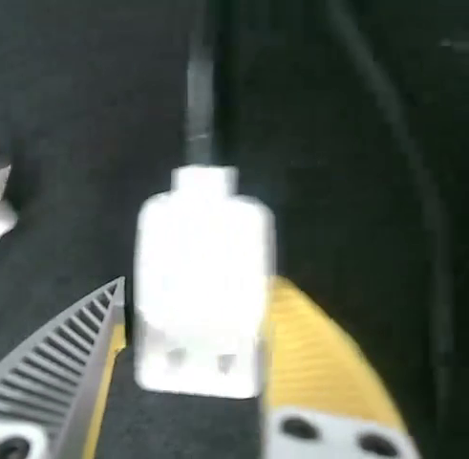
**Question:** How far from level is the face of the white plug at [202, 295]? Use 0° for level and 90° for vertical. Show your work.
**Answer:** Normal (right, down, forward): x=0.12, y=0.13, z=-0.98
Up: x=0.09, y=0.22, z=-0.97
Result: 5 degrees

